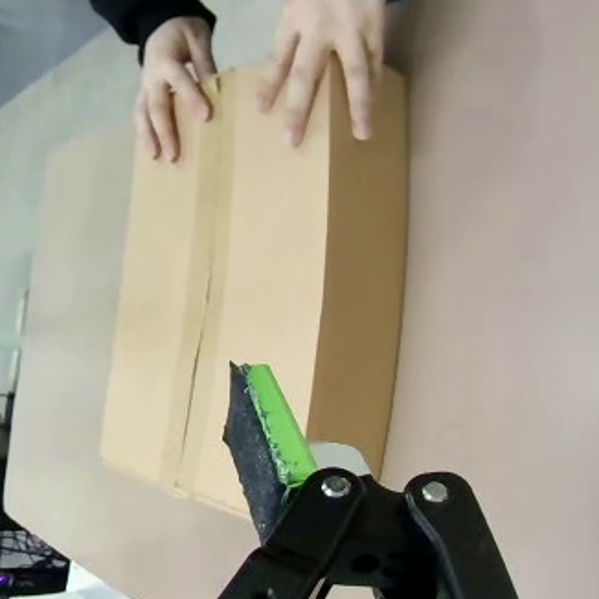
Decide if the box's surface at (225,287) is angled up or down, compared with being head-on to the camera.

up

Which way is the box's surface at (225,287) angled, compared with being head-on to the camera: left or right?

left

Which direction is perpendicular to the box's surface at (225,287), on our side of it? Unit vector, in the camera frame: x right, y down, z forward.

[-0.67, -0.12, -0.73]

